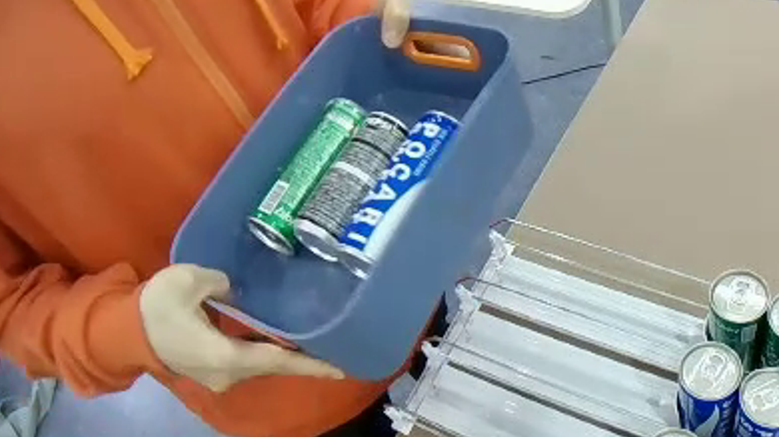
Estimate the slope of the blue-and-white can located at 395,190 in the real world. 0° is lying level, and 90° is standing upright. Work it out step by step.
Ends: lower 346,268; upper 446,113
Axis, upper to lower (right, down, forward): x=-0.50, y=0.78, z=-0.37
Up: x=-0.35, y=-0.58, z=-0.74
Result: 0 degrees
